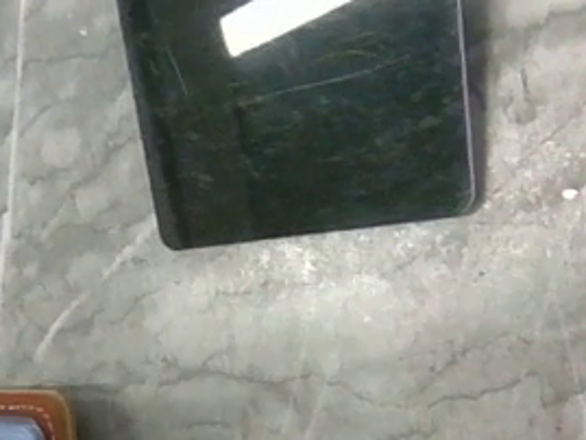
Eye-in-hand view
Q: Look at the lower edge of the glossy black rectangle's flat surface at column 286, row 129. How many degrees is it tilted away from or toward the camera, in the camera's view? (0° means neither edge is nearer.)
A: 5° away
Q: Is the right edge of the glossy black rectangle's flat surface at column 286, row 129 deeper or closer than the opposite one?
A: Closer
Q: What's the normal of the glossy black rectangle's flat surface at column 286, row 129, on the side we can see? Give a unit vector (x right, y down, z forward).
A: x=-0.54, y=0.13, z=-0.83
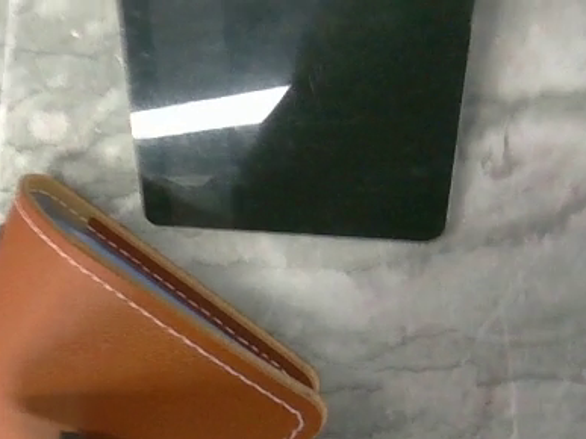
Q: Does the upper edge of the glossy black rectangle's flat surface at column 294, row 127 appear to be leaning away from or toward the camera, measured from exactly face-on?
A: Toward
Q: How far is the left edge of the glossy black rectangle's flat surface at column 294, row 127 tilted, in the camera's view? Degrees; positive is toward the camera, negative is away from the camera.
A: -17
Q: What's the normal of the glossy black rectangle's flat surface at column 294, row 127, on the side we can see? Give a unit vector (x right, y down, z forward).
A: x=-0.28, y=0.35, z=-0.89
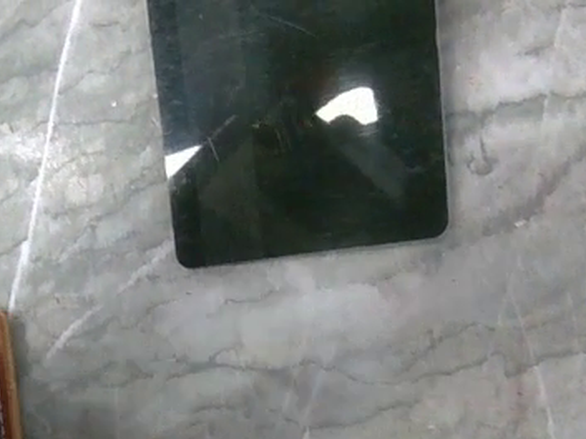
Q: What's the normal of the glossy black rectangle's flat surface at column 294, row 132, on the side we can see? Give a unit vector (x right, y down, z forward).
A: x=-0.29, y=-0.05, z=-0.95
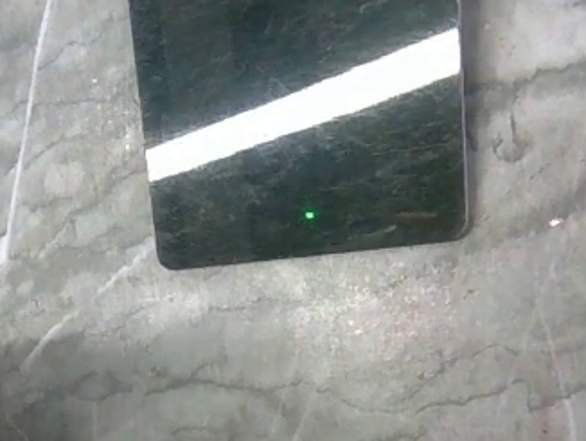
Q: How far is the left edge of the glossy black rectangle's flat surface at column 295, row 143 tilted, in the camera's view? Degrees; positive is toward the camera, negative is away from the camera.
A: -24
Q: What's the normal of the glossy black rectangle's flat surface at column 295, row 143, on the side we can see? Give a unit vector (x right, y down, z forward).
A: x=-0.40, y=0.00, z=-0.92
